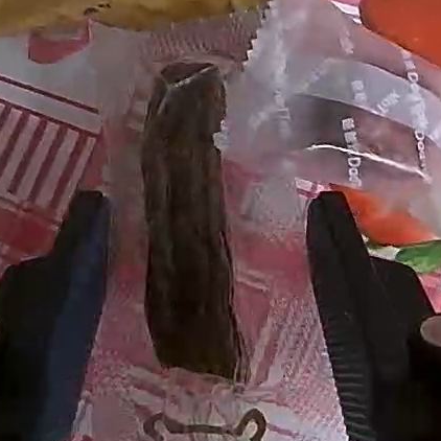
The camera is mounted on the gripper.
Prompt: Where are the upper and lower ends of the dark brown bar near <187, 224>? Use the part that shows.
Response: <176, 62> and <198, 386>

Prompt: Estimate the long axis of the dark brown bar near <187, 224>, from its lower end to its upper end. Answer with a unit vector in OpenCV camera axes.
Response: [-0.08, -0.99, 0.11]

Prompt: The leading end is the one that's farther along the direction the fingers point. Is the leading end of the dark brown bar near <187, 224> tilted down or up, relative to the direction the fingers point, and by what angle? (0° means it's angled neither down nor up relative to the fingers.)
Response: up by 53°

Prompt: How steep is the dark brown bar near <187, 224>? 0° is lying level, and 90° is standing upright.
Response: 6°

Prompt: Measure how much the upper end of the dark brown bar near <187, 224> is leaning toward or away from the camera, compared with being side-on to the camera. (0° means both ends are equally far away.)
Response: away by 7°

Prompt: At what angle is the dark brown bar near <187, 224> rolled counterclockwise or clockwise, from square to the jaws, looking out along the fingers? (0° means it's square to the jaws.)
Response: counterclockwise by 5°

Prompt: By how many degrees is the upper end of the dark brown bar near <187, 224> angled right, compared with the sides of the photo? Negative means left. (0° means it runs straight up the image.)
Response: -4

